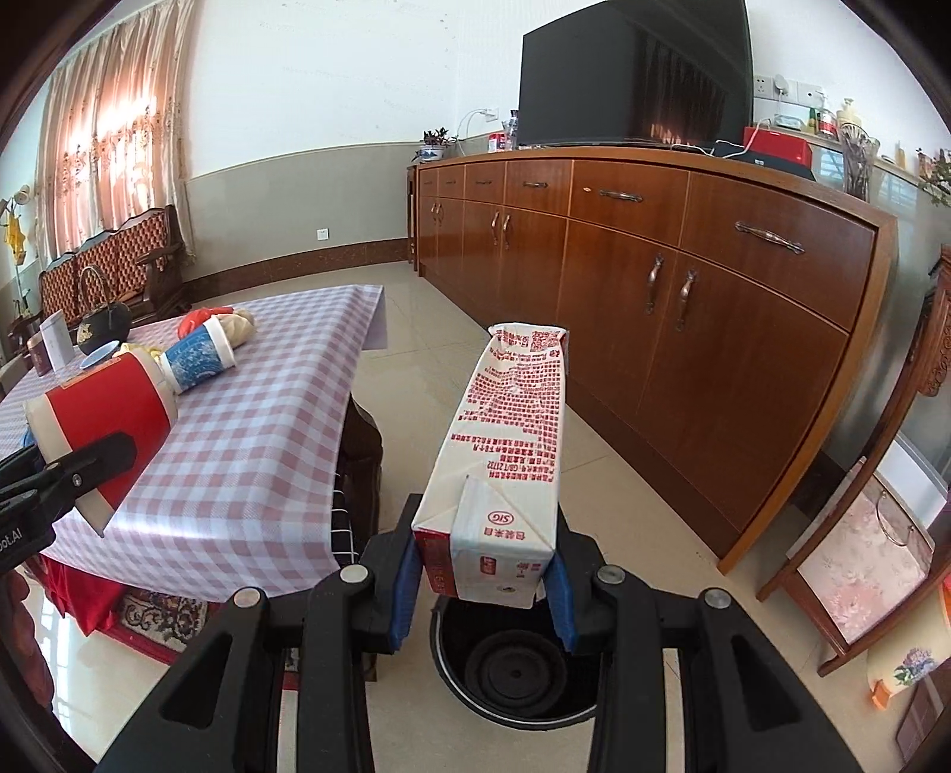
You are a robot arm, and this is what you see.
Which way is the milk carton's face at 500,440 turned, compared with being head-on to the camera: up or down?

Up

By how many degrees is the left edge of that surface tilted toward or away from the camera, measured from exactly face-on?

4 deg away from the camera

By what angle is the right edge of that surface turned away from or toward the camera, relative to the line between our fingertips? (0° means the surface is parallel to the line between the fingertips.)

5 deg toward the camera

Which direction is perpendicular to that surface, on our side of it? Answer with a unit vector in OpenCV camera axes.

x=-0.09, y=-0.84, z=-0.54

